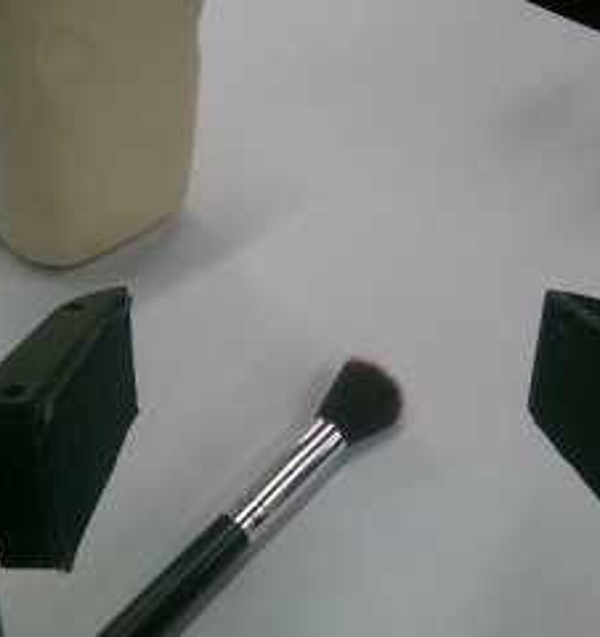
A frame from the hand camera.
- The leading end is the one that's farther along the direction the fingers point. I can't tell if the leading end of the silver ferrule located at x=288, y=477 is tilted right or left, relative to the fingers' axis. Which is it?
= Right
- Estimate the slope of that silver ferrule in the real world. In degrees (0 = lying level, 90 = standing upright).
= 1°
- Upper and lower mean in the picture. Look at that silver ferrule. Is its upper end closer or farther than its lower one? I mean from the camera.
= Farther
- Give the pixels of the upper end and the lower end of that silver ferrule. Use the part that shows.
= x=335, y=428 and x=240, y=529
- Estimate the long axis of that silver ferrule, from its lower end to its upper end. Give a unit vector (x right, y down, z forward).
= x=0.61, y=-0.50, z=0.62
